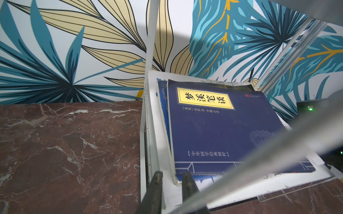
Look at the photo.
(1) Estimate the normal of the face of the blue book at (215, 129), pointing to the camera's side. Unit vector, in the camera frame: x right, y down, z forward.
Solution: [0.22, -0.62, -0.75]
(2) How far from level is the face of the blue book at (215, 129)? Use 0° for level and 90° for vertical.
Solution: 6 deg
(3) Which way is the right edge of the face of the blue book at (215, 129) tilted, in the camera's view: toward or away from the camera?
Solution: away
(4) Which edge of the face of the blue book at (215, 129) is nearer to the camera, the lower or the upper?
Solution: lower
